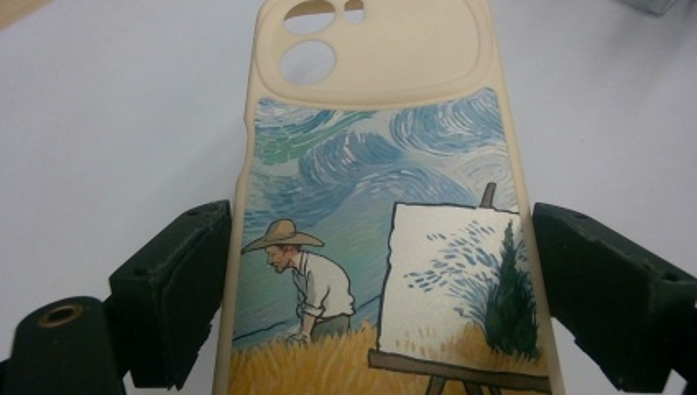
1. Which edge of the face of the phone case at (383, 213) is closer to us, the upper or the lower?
Lower
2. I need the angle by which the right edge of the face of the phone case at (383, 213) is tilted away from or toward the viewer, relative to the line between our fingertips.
Toward by 1 degree
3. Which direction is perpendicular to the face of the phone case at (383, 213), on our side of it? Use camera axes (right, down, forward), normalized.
x=-0.01, y=-0.40, z=-0.92
